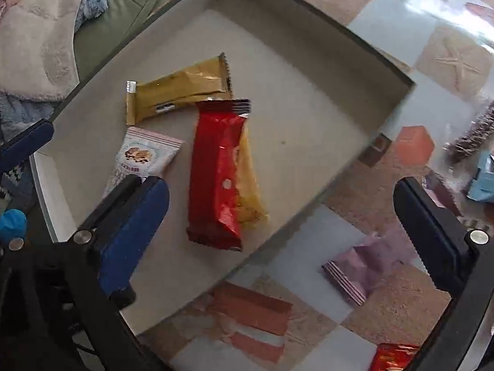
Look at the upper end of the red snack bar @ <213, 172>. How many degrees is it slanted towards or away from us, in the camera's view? 2 degrees away from us
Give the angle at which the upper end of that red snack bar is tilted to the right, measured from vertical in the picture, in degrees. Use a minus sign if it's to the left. 4
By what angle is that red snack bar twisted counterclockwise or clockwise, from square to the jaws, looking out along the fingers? 2 degrees clockwise
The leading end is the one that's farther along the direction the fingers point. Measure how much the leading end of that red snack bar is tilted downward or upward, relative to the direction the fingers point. 57 degrees upward
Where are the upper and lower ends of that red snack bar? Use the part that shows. <220, 96> and <210, 248>
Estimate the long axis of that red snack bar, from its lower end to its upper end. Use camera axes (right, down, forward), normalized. [0.05, -1.00, 0.00]
